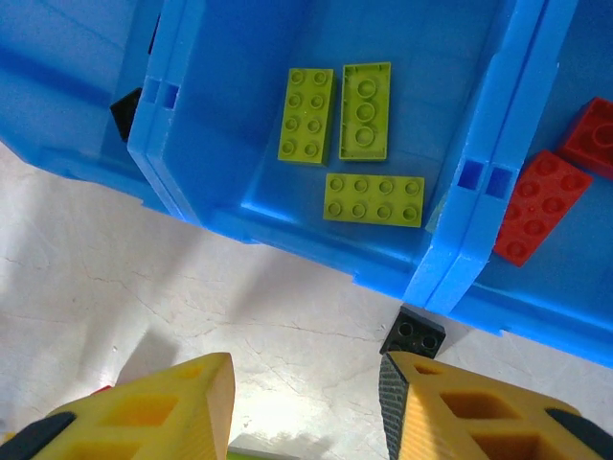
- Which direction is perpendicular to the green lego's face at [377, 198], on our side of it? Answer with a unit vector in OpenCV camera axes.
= [-0.28, 0.01, -0.96]
